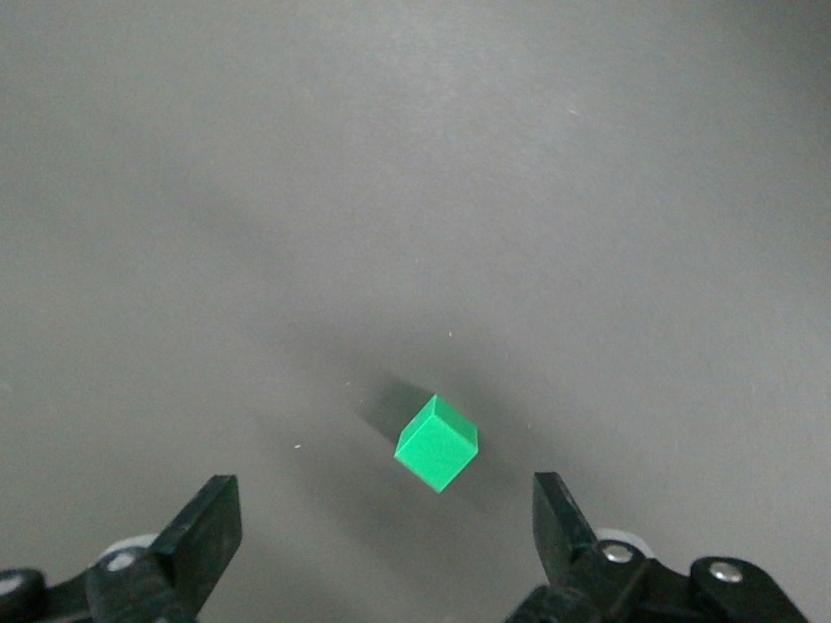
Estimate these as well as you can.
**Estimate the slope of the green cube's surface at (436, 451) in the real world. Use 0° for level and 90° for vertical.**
1°

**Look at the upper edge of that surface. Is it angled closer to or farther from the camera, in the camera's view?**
closer to the camera

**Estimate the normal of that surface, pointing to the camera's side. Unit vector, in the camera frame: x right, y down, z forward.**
x=-0.07, y=0.14, z=-0.99

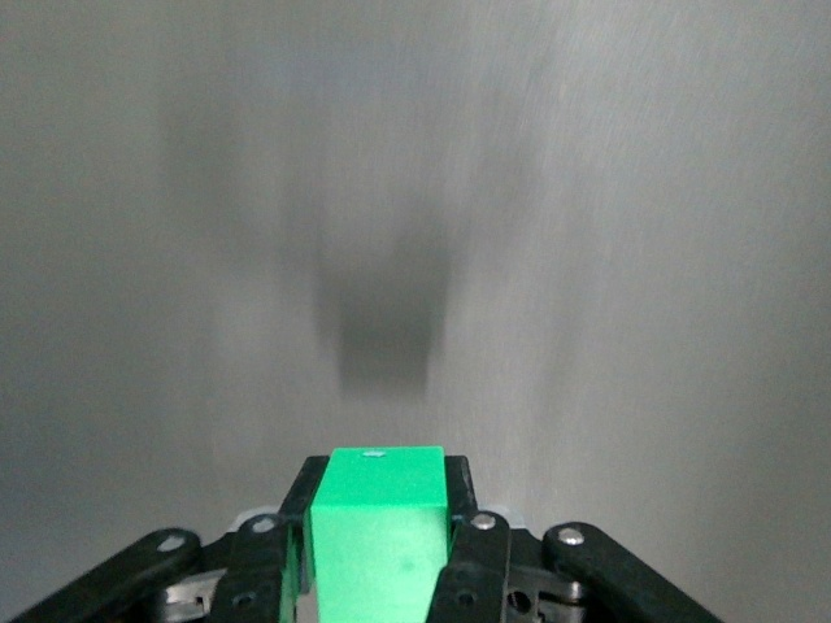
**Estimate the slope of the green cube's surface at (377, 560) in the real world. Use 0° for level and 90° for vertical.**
10°

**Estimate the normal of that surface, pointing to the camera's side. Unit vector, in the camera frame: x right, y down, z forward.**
x=0.00, y=0.06, z=-1.00

